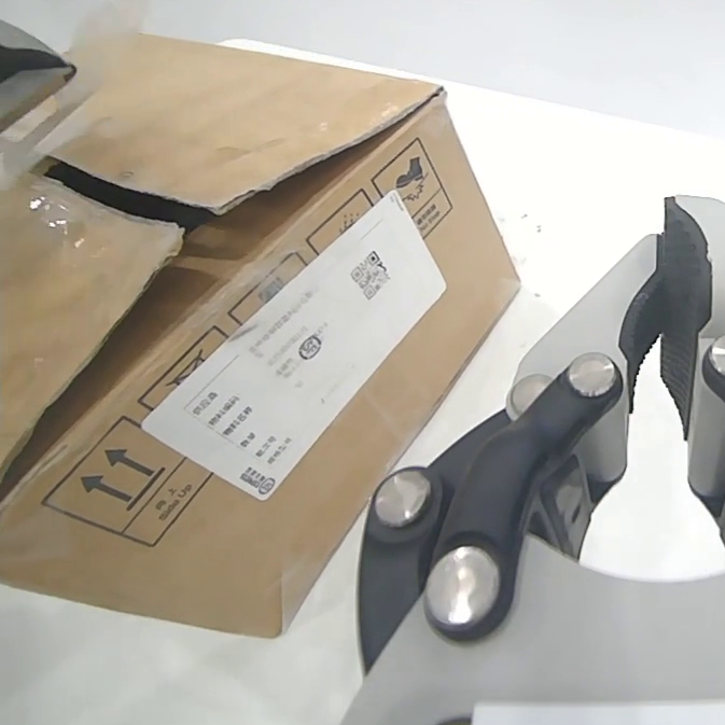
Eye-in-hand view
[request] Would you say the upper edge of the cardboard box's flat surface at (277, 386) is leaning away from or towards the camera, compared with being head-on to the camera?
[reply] Towards
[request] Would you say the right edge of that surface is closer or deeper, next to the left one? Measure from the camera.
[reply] Deeper
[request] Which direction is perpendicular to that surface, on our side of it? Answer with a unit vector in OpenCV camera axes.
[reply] [0.66, 0.36, -0.66]
